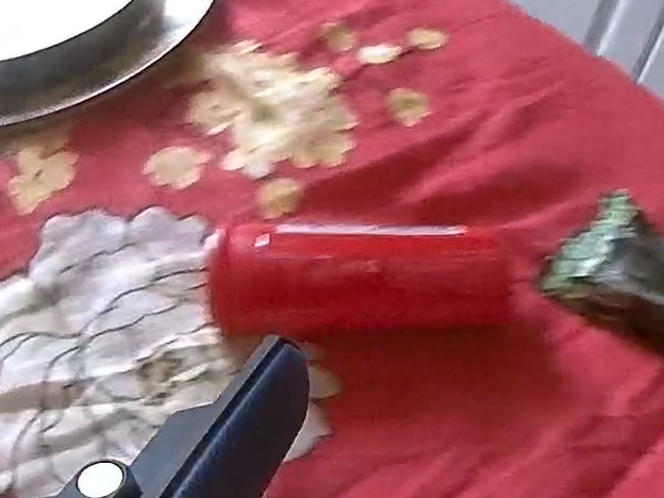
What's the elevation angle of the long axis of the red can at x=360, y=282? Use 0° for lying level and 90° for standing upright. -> 1°
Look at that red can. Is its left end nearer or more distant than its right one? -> nearer
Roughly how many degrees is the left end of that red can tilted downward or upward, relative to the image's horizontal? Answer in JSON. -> {"direction": "down", "degrees": 2}
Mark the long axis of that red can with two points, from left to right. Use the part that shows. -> x=206, y=284 and x=514, y=276
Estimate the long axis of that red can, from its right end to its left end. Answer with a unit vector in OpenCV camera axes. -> [-1.00, 0.02, -0.09]
